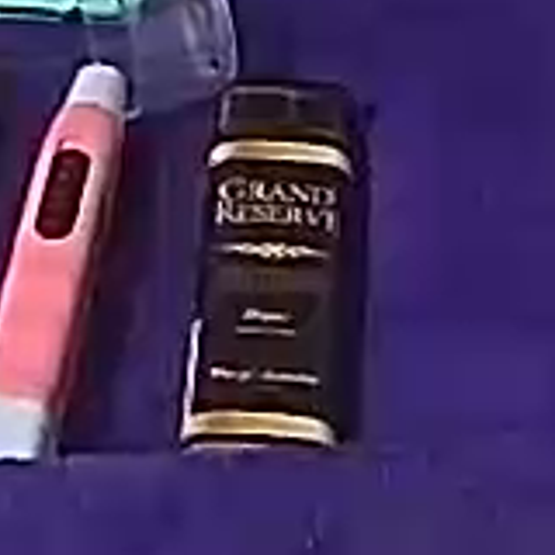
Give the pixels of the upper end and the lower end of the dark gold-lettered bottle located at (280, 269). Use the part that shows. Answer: (293, 83) and (266, 455)
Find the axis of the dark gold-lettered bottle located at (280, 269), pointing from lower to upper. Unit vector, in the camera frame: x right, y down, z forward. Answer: x=0.06, y=-0.76, z=0.64
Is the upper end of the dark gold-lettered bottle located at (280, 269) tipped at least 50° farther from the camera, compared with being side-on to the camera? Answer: No
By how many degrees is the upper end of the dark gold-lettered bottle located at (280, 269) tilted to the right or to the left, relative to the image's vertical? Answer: To the right by 4°
